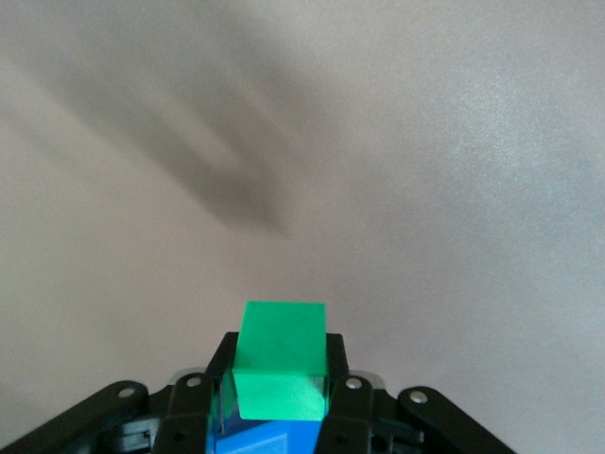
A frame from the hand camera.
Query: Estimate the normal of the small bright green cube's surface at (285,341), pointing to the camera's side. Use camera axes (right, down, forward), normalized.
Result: x=-0.02, y=-0.85, z=-0.53
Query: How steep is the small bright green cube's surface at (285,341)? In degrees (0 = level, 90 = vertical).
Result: 89°
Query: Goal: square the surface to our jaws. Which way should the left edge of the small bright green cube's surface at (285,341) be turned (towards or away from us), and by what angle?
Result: 0°
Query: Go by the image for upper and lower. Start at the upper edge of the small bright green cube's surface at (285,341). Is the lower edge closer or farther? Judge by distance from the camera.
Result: closer
